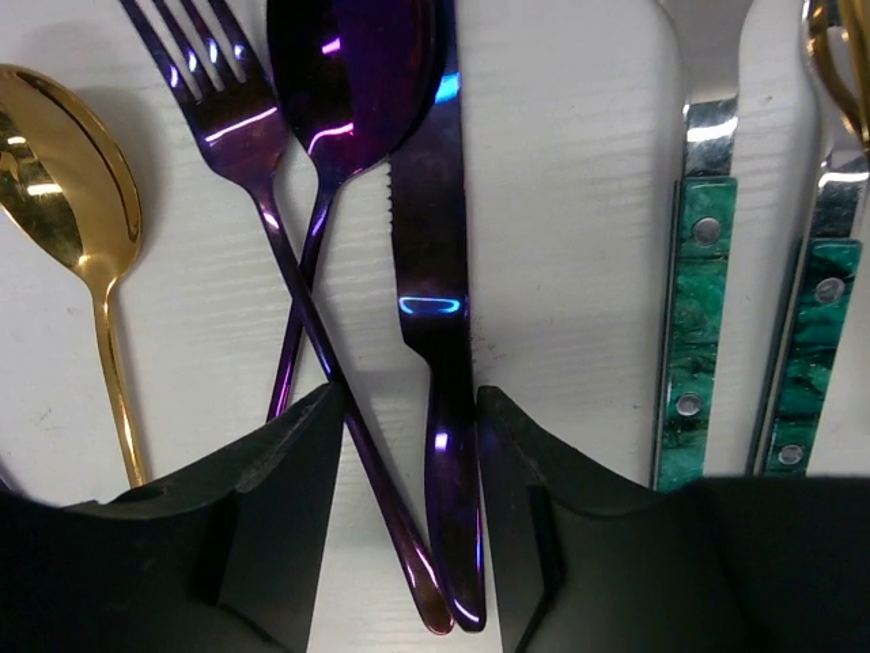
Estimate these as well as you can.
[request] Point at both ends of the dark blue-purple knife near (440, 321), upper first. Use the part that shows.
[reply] (423, 1) and (457, 631)
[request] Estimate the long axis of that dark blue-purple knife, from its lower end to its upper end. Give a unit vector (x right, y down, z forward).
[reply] x=-0.06, y=-0.96, z=-0.28
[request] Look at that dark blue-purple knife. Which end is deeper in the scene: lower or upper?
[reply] the lower end
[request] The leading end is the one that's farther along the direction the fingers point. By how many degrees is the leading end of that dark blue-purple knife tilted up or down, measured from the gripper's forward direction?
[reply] up by 57 degrees
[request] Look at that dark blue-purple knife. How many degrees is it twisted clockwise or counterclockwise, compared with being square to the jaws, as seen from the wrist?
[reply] counterclockwise by 4 degrees
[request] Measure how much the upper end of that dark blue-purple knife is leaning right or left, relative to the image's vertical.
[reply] left by 3 degrees
